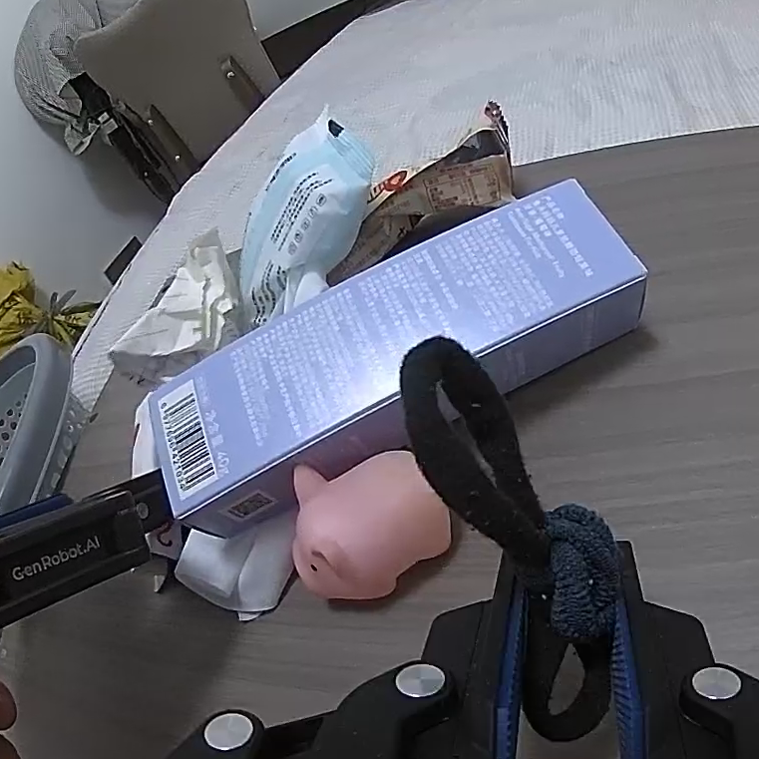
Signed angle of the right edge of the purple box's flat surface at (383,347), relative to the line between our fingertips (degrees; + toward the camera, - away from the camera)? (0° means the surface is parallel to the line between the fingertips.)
1
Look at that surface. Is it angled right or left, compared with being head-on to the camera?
left
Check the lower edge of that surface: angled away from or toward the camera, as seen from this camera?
toward
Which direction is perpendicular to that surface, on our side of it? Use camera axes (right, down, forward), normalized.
(-0.28, -0.42, -0.86)
